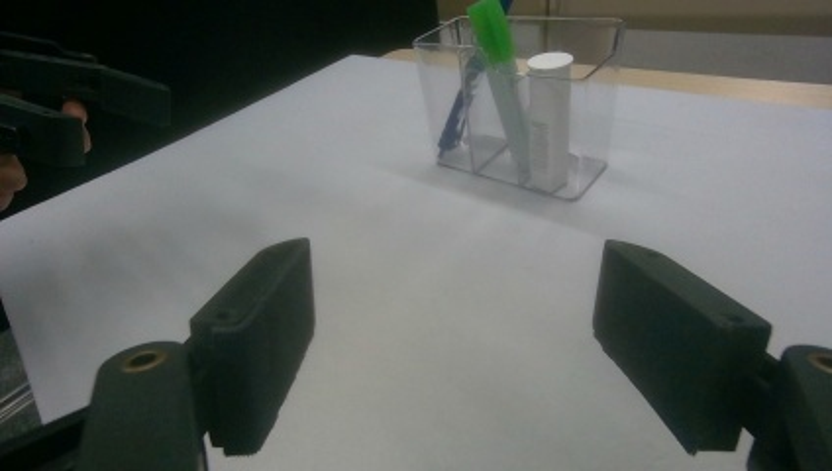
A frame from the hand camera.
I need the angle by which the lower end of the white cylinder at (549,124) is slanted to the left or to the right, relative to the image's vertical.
0 degrees
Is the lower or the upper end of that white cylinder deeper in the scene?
the lower end
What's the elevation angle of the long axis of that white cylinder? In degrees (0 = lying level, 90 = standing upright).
89 degrees
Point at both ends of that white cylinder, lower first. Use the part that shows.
(549,191) and (549,53)
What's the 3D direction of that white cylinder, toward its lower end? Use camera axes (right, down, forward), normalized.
[0.20, 0.75, 0.63]
